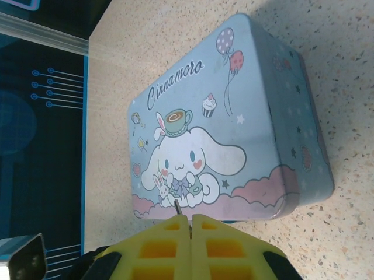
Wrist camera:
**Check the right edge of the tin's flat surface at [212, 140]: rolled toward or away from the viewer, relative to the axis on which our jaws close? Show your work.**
Normal (right, down, forward): (-0.78, -0.06, -0.62)
Line between the fingertips: (1.00, -0.01, -0.01)
Result: toward the viewer

